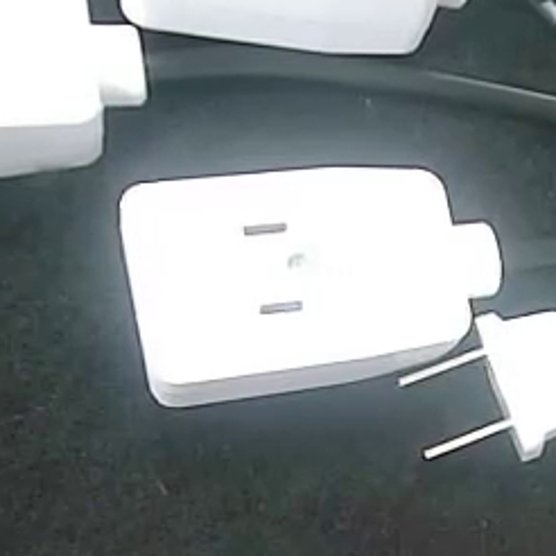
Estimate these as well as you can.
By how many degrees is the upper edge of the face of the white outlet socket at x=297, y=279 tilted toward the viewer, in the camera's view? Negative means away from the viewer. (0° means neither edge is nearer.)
-19
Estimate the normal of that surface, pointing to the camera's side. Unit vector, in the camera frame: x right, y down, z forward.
x=0.11, y=-0.32, z=-0.94
